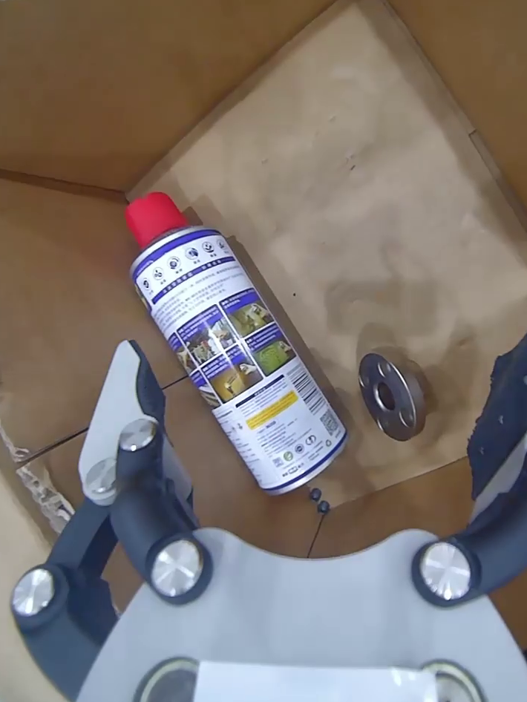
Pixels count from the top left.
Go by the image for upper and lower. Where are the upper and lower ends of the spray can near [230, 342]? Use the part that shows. [147, 194] and [309, 480]
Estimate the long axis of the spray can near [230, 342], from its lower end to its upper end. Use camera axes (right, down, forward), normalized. [-0.49, -0.87, 0.02]
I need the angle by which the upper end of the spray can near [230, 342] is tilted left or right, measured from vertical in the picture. left by 29°
